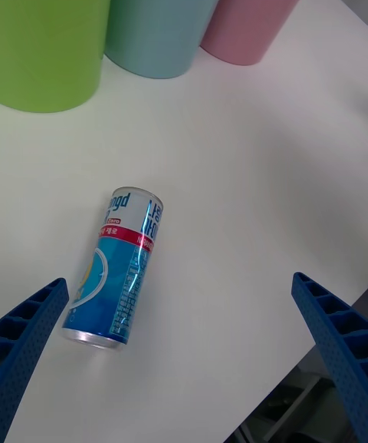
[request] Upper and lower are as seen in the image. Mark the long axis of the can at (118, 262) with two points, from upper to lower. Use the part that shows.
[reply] (140, 188) and (94, 345)
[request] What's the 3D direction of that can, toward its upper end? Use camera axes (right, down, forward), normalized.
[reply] (0.17, -0.88, 0.44)
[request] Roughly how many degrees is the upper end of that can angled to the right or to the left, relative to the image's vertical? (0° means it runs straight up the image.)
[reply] 16° to the right
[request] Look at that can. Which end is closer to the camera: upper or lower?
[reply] the lower end
